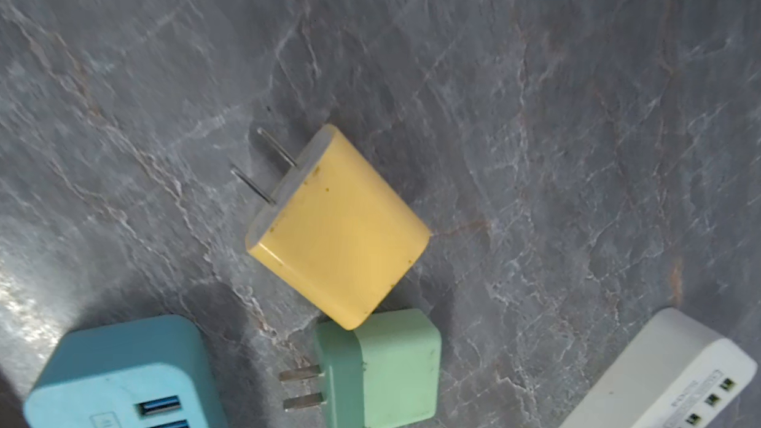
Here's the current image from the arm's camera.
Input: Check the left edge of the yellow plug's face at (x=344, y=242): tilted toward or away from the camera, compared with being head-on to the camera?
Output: toward
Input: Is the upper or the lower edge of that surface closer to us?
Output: upper
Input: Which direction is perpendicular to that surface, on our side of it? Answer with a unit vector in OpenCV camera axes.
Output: [0.30, 0.20, -0.93]
